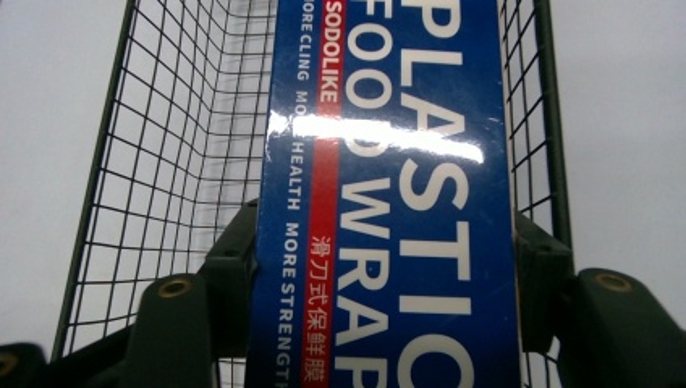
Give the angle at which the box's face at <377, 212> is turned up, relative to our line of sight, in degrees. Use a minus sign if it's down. 9
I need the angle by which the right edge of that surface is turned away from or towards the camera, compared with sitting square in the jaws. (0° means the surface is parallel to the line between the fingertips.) 0°.
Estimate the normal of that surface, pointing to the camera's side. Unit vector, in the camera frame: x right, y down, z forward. [0.00, -0.20, -0.98]
